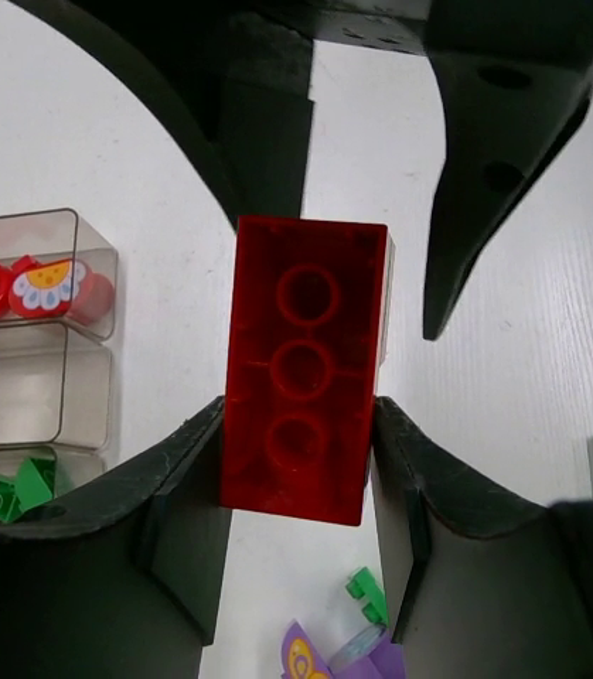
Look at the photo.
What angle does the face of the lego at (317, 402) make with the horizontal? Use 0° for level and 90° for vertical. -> 13 degrees
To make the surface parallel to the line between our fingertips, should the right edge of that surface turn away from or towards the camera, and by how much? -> turn it 5 degrees away from the camera
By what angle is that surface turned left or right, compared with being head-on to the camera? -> 6 degrees left
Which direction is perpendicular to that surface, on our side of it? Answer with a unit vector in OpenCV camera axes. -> [-0.14, -0.05, -0.99]
